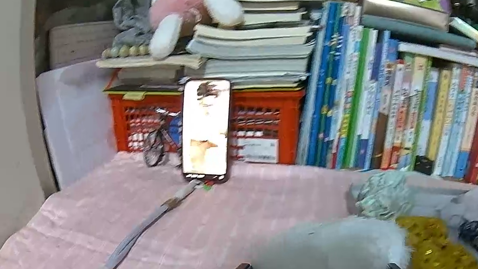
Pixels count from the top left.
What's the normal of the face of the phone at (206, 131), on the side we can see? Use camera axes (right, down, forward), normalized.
x=-0.21, y=0.07, z=-0.98
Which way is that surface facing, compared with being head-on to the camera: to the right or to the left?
to the left
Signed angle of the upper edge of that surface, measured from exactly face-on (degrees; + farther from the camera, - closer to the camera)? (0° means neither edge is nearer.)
-3
